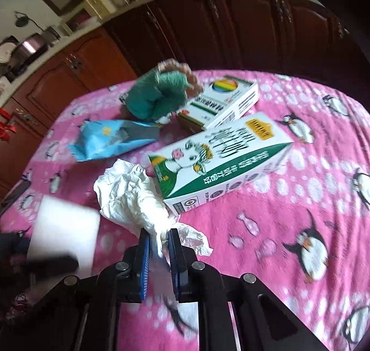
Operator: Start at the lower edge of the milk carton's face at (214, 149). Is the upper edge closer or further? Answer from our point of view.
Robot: further
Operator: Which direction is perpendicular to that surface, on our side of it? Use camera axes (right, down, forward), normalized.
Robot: [-0.18, -0.54, -0.82]
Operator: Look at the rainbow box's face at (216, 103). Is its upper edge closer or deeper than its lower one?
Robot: deeper
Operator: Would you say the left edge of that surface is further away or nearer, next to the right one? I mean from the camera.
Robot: further away
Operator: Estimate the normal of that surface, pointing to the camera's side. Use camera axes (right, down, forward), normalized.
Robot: [-0.28, -0.45, -0.85]
